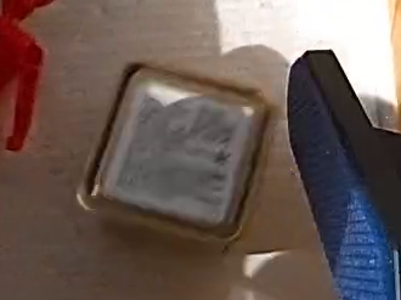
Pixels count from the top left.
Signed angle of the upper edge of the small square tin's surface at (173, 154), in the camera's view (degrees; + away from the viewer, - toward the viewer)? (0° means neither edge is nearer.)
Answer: 5
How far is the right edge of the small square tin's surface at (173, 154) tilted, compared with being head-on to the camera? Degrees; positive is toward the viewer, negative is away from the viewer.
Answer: -5
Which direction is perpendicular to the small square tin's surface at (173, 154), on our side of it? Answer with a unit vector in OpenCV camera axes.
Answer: (0.12, -0.09, -0.99)
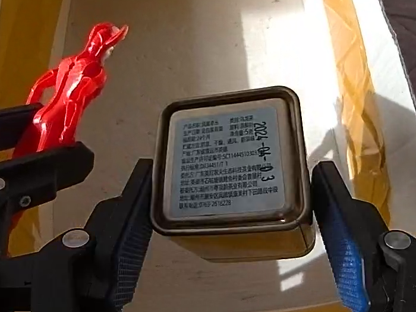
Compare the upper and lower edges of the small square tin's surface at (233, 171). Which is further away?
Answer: Upper.
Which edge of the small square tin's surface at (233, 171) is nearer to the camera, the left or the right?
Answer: Right.
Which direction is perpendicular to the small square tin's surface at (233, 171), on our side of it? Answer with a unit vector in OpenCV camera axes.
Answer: (-0.30, -0.42, -0.86)
